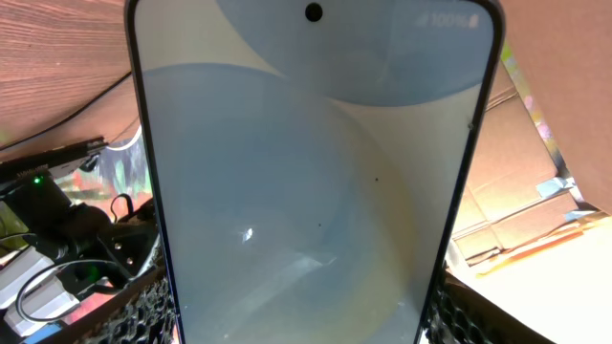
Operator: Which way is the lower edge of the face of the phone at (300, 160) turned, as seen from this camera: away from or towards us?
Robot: away from us
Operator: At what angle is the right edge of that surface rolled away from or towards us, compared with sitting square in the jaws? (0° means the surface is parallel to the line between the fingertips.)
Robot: 0 degrees
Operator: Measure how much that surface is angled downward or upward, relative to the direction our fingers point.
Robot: upward by 5 degrees
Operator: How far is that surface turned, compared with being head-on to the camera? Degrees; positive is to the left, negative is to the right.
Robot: 1
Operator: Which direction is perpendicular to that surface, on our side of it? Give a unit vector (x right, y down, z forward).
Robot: [-0.01, 0.36, -0.93]
